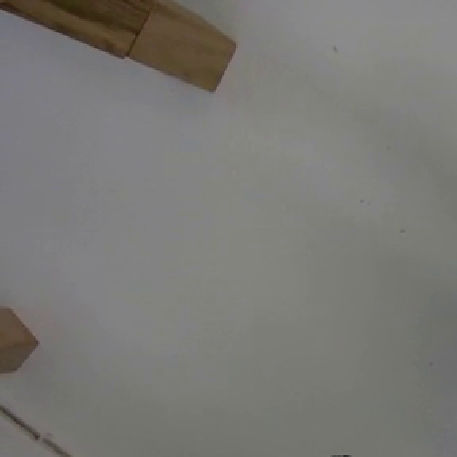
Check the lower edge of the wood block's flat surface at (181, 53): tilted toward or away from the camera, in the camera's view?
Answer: Away
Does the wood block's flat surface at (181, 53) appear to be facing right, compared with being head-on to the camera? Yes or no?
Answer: Yes
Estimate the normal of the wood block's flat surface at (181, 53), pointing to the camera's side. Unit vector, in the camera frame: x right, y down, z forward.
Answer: x=0.68, y=0.54, z=-0.50
